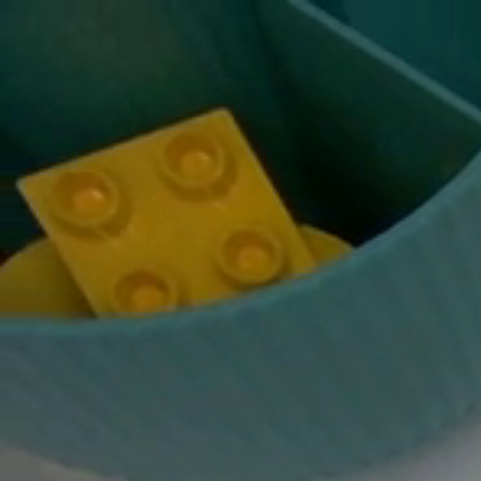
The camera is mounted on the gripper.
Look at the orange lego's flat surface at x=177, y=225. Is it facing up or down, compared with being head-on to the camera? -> Up.
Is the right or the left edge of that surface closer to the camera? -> Right.
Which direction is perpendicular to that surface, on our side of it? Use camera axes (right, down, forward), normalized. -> (-0.28, -0.42, -0.87)
